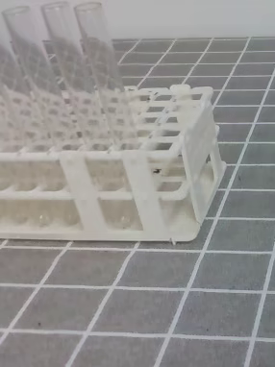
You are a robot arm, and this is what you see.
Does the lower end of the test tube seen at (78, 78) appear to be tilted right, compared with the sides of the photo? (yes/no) Yes
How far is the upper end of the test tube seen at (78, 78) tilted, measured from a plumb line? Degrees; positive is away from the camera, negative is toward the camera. 2
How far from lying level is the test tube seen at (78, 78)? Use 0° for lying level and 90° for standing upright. 88 deg
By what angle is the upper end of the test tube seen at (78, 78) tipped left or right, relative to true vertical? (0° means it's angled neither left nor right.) Left by 1 deg
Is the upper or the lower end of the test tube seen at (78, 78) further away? The lower end
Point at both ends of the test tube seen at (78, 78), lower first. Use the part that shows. (100, 148) and (55, 2)
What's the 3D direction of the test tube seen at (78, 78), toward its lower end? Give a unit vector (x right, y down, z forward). (0.22, 0.86, 0.45)
